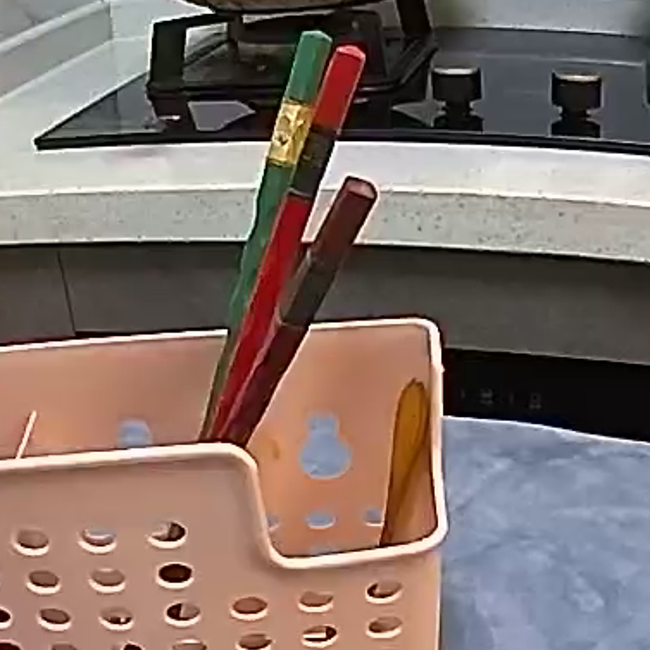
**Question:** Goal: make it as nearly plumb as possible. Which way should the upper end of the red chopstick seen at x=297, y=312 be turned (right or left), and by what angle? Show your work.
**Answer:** Ends: upper x=365, y=180; lower x=231, y=445
Axis, lower to upper (right, down, forward): [0.38, -0.72, -0.57]
Up: [-0.06, -0.89, -0.45]
Result: turn it left by 26°

